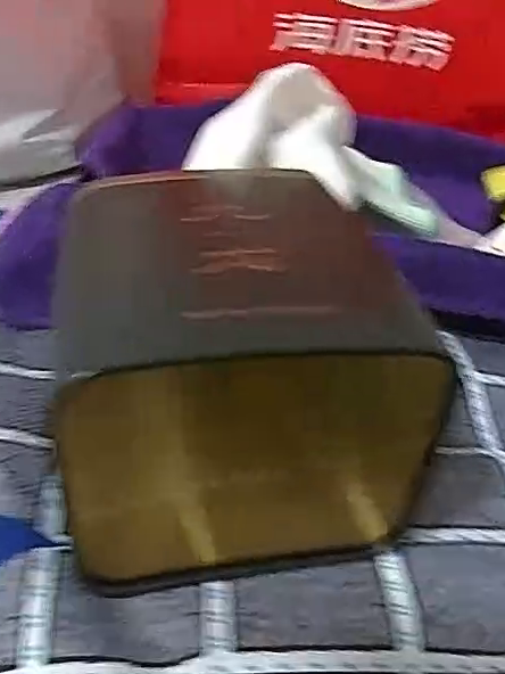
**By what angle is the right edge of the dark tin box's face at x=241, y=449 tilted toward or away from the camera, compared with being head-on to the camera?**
14 degrees away from the camera.

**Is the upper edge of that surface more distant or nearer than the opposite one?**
Nearer.

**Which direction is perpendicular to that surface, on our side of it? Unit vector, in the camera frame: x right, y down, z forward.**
(0.18, 0.52, -0.83)

